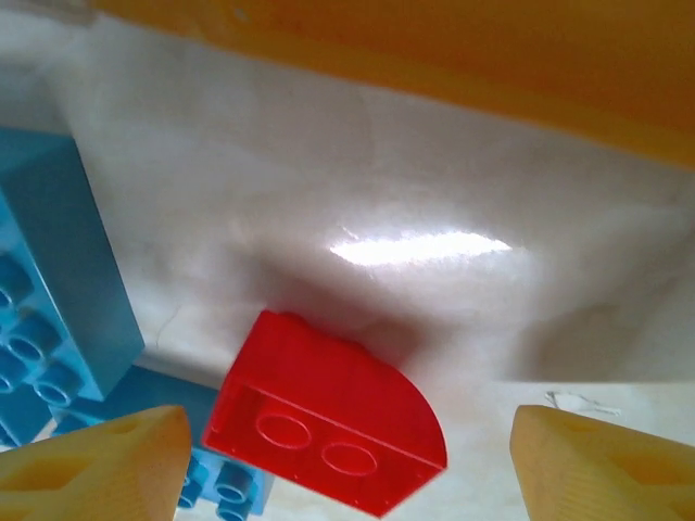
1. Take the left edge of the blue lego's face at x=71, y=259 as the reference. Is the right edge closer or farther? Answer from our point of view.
Farther
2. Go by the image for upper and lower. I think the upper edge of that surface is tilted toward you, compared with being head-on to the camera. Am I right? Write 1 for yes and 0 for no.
1
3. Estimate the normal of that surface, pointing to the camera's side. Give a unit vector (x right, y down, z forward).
x=0.97, y=0.16, z=-0.16
